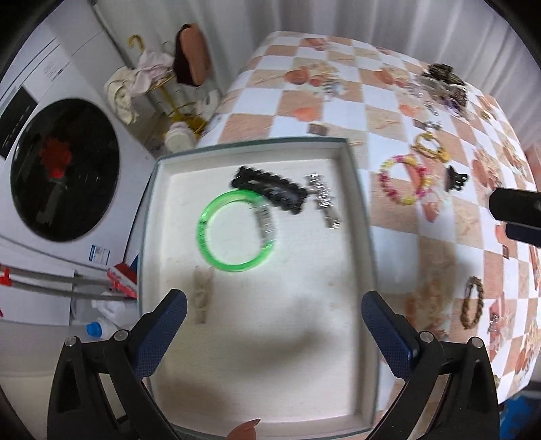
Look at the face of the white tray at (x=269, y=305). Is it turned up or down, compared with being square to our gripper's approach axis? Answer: up
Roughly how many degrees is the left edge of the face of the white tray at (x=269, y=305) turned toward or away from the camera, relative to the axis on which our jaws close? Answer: away from the camera by 5 degrees
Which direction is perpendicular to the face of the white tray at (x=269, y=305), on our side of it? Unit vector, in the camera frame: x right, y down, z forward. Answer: (-0.08, -0.33, -0.94)
